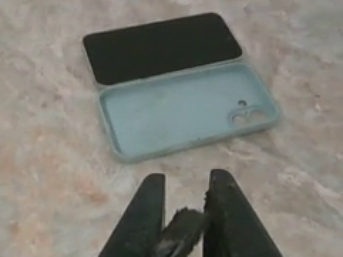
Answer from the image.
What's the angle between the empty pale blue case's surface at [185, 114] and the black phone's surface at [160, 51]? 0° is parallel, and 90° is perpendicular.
1°

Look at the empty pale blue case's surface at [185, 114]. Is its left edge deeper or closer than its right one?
closer

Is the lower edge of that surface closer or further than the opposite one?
closer

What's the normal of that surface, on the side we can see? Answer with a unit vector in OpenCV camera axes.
[0.11, -0.59, -0.80]

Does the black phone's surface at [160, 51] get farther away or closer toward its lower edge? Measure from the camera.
closer

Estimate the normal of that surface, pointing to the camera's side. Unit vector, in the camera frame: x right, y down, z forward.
[0.10, -0.60, -0.79]

